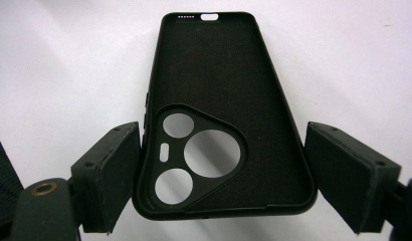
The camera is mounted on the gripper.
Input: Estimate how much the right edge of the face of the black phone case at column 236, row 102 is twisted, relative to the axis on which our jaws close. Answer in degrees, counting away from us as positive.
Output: -2
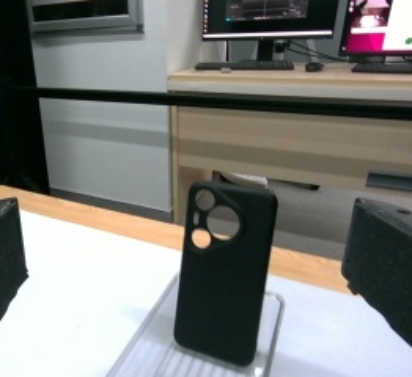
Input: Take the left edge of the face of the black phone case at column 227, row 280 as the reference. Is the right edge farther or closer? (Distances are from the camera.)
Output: closer
